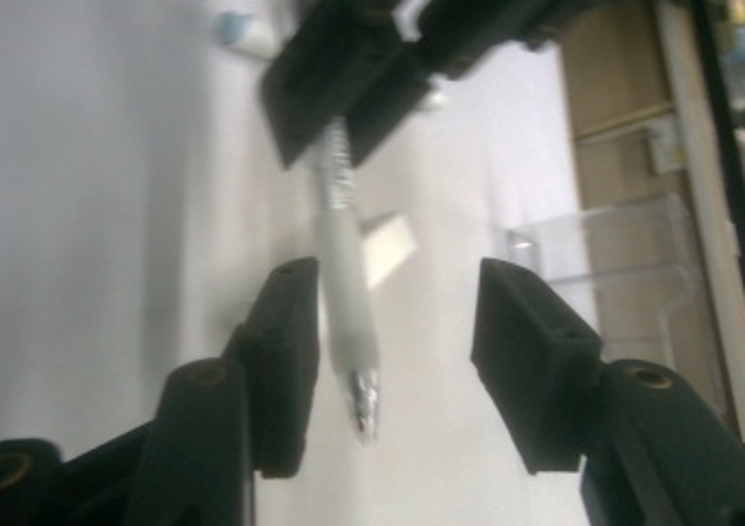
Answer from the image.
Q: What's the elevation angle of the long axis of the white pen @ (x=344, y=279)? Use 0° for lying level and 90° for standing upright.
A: 5°.
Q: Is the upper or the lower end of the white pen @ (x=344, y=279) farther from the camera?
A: The upper end.
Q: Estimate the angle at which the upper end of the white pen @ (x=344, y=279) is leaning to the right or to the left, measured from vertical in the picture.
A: 8° to the left.
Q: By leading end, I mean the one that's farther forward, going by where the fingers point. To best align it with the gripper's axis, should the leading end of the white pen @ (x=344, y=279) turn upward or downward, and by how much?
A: Turn it 59° downward.
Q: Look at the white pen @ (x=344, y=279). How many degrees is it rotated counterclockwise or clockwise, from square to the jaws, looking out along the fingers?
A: 10° counterclockwise.
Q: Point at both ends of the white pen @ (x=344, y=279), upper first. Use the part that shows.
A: (x=322, y=120) and (x=367, y=441)
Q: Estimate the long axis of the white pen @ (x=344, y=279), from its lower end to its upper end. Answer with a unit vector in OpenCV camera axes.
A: (-0.15, -0.96, 0.23)
